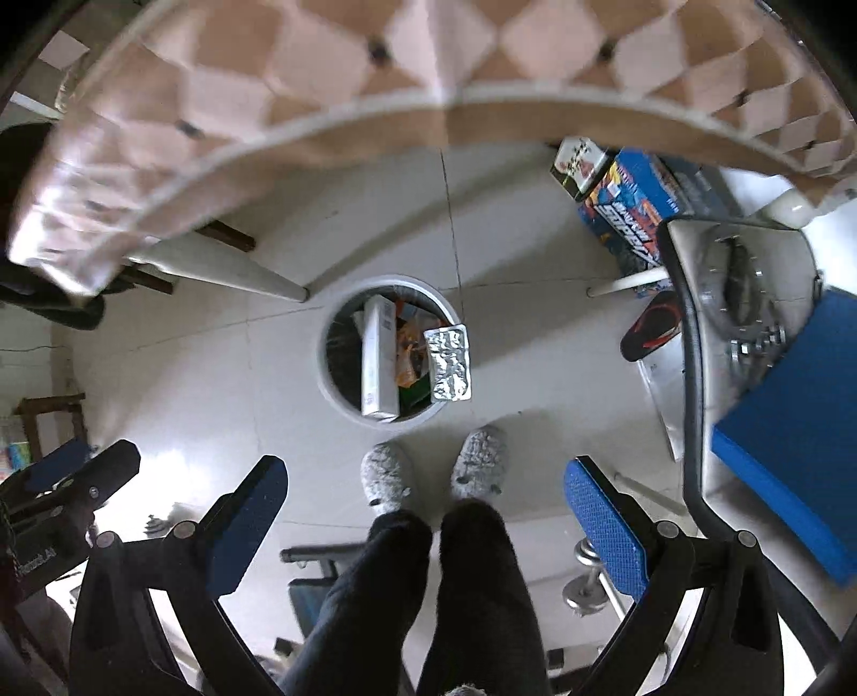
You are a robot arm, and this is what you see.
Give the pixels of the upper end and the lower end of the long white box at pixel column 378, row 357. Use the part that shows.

column 380, row 294 and column 378, row 420

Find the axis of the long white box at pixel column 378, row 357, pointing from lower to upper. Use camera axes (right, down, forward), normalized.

(-0.05, -0.91, 0.42)

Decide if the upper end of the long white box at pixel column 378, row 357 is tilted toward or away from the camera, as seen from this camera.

away

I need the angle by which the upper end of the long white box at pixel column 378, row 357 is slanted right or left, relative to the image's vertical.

1 degree right

